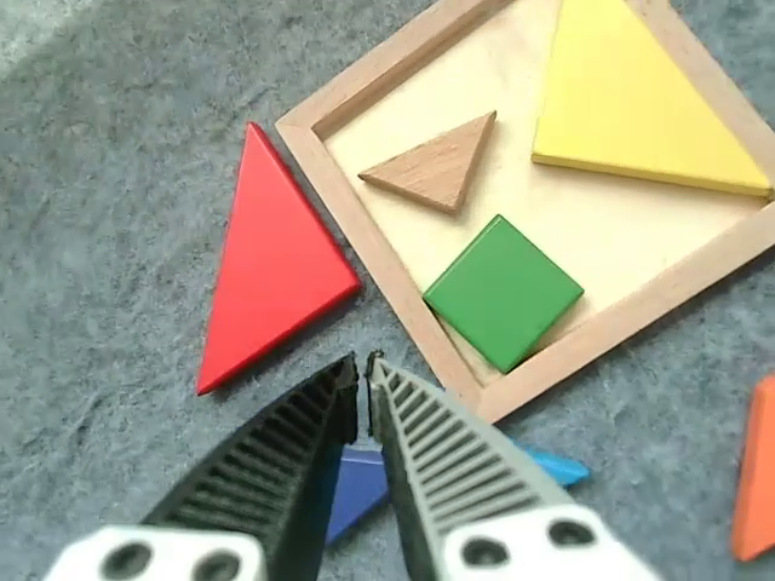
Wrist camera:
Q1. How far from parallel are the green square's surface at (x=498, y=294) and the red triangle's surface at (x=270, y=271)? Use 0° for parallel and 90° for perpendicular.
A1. 1 degree

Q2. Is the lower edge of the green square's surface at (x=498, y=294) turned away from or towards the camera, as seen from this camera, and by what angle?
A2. 3 degrees towards

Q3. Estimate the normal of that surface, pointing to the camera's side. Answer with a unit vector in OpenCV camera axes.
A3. x=-0.19, y=-0.06, z=-0.98

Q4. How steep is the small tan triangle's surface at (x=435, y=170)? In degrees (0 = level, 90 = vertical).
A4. 7 degrees

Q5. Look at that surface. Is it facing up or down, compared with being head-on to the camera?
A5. up

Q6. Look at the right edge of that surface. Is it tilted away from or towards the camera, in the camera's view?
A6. towards

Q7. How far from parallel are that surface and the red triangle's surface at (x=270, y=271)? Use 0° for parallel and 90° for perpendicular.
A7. 6 degrees

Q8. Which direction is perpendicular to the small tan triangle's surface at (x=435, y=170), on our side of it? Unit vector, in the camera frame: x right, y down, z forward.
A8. x=-0.23, y=-0.16, z=-0.96

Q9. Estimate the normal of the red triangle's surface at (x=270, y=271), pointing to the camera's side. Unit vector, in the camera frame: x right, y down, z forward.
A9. x=-0.18, y=-0.06, z=-0.98

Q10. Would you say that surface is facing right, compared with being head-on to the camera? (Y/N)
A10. N

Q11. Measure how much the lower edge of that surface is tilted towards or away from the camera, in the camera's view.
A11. 6 degrees towards

